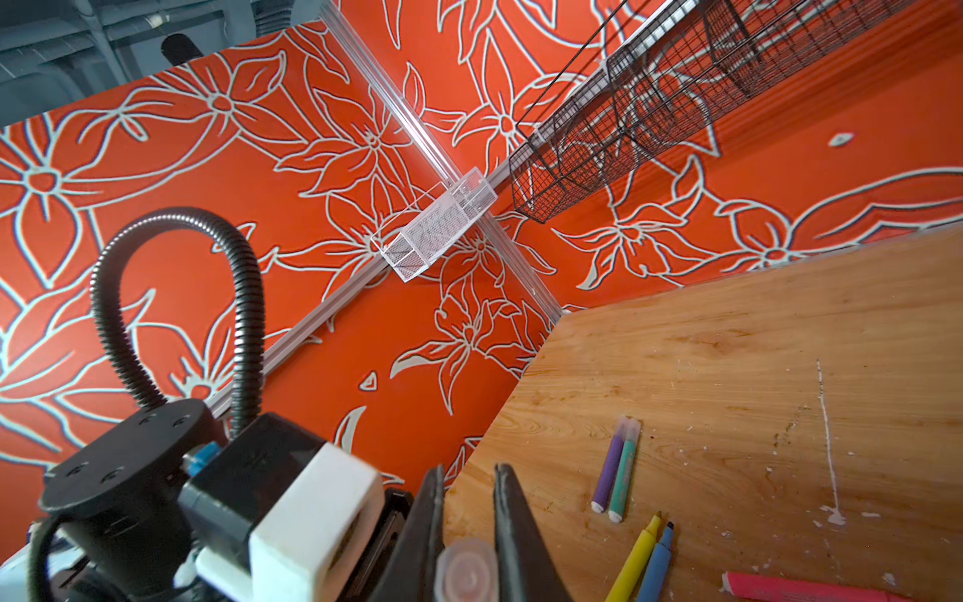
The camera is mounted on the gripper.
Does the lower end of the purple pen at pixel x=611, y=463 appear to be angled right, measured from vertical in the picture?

Nope.

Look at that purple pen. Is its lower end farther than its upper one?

Nope.

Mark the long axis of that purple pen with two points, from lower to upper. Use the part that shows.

x=597, y=513 and x=624, y=416

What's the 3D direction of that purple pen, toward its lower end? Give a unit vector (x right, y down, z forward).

[-0.51, 0.59, -0.63]

